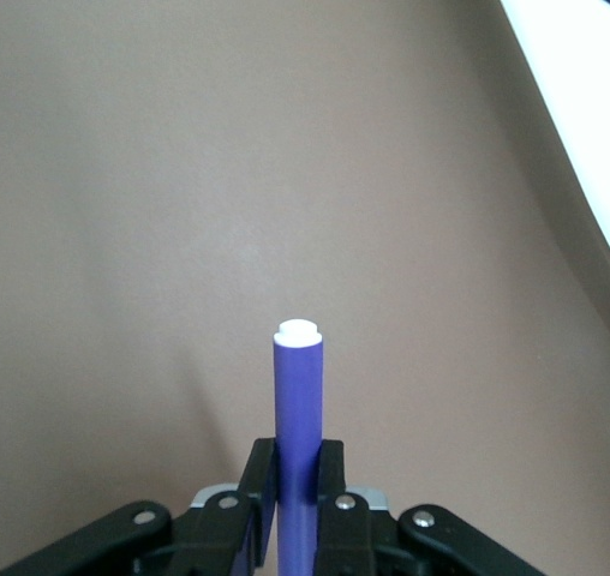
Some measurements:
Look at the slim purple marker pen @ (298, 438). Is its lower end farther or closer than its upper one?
farther
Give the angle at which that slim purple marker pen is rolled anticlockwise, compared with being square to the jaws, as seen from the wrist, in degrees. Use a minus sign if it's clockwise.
-2
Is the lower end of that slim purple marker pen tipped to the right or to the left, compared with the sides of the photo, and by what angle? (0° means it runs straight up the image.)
0 degrees
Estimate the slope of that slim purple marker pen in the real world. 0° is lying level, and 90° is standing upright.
18 degrees
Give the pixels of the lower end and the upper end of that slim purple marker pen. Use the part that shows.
(298, 575) and (297, 319)
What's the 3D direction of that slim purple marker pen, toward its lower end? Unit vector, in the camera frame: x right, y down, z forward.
[0.00, 0.98, 0.20]
